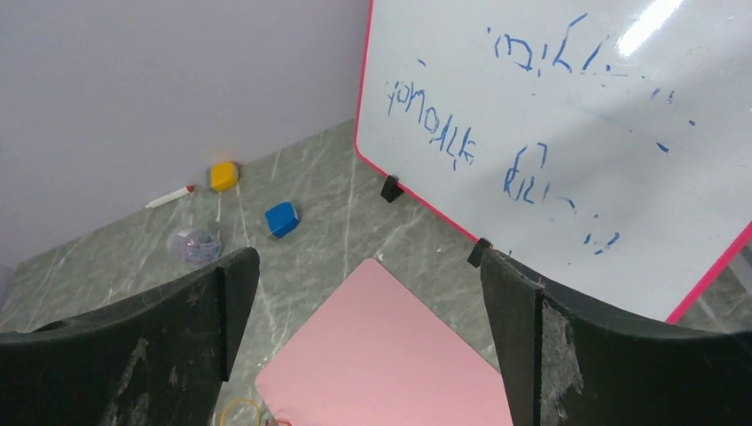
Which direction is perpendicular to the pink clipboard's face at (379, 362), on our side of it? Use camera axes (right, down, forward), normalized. (-0.35, -0.44, -0.83)
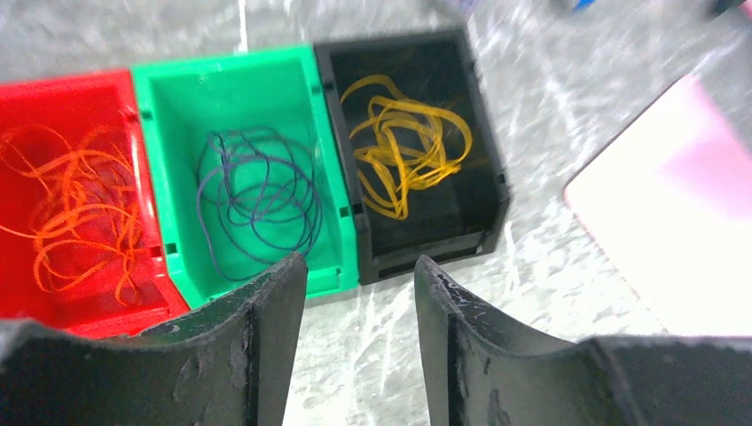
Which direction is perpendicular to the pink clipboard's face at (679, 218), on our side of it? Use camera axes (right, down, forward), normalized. (0.18, -0.13, -0.97)
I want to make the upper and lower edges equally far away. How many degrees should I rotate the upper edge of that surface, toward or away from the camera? turn it toward the camera by 10°
